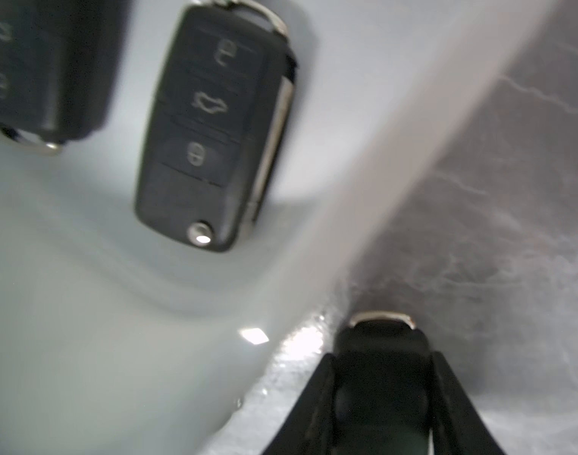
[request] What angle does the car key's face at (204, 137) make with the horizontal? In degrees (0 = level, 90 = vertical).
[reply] 4°
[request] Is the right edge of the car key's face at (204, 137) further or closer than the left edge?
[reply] closer
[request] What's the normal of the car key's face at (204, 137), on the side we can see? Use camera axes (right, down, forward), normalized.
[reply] (-0.29, 0.16, -0.94)
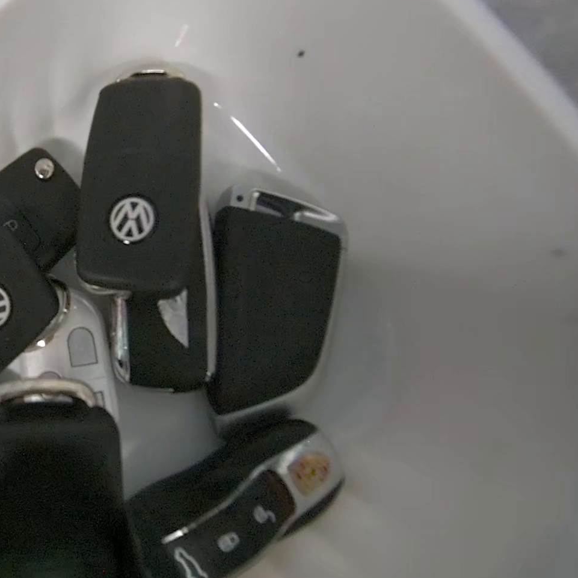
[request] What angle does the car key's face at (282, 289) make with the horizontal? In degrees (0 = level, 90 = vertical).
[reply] 2°
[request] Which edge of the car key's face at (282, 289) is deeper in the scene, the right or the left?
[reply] the right edge
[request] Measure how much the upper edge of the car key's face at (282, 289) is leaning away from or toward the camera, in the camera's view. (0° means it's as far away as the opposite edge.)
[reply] 8° away from the camera
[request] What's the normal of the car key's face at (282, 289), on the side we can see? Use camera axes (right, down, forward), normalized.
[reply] (0.54, -0.12, -0.84)
